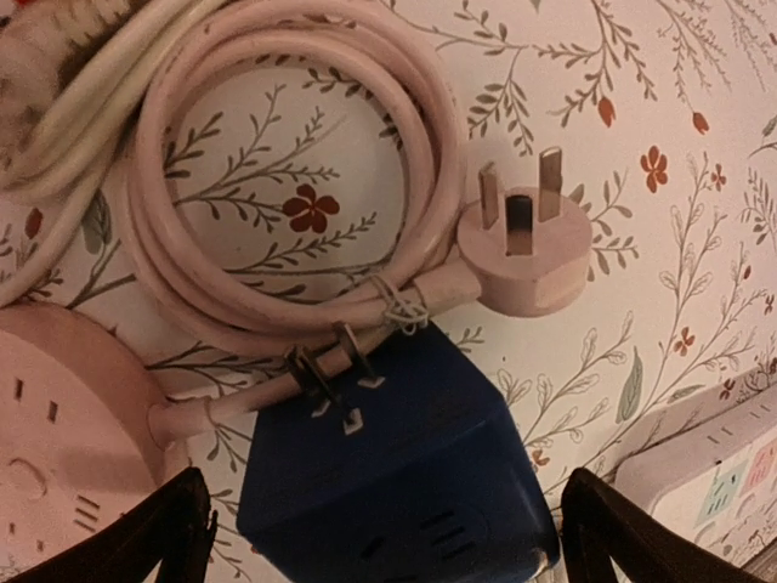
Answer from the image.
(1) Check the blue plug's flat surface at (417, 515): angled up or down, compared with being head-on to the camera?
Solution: down
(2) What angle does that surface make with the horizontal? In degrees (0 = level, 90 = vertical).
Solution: 2 degrees
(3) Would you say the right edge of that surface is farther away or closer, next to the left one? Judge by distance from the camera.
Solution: farther away
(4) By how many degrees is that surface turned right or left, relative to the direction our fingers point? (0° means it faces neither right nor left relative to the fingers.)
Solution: 9 degrees right
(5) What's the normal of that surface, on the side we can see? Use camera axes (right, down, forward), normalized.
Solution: x=0.15, y=0.20, z=-0.97
